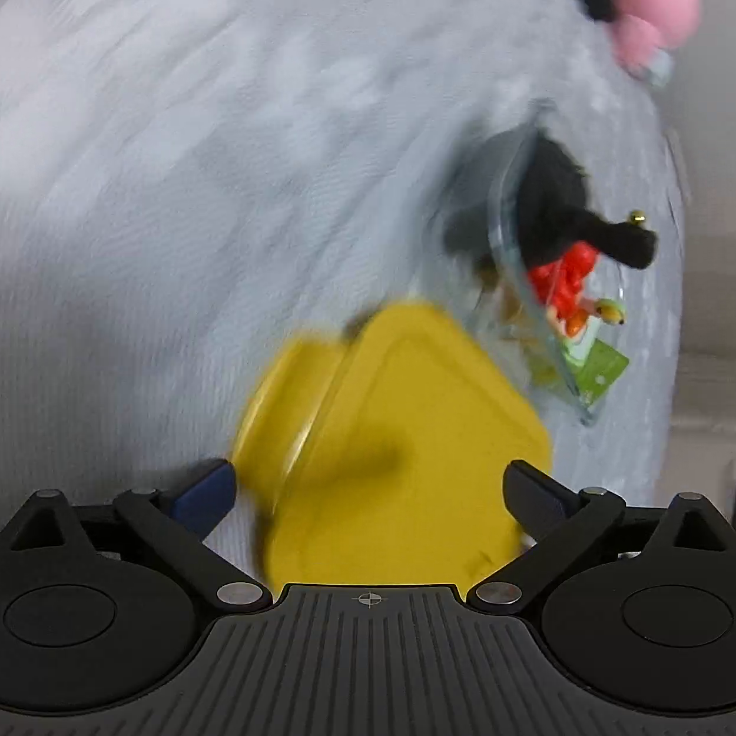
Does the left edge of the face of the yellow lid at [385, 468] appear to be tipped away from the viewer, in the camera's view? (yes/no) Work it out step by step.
Normal (right, down, forward): [0.66, 0.09, -0.75]
Result: No.
